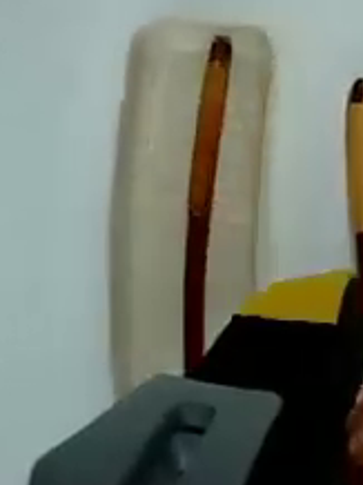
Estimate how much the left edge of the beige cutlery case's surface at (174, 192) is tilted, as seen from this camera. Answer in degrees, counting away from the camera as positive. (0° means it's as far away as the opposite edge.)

15

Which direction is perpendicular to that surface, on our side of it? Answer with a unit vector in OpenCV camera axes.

x=-0.25, y=0.09, z=-0.96

